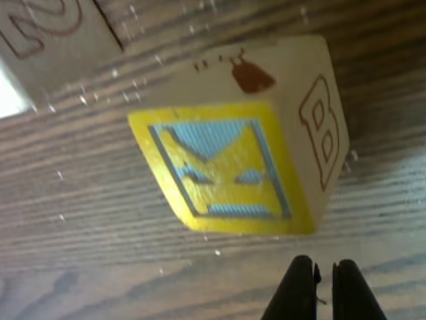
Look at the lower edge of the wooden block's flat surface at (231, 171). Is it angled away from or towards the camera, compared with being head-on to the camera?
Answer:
Away
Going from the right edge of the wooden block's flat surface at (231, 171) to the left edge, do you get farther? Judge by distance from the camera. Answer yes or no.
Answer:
Yes
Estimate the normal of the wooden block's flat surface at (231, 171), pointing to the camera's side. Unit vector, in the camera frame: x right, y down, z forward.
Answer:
[-0.44, 0.58, -0.68]
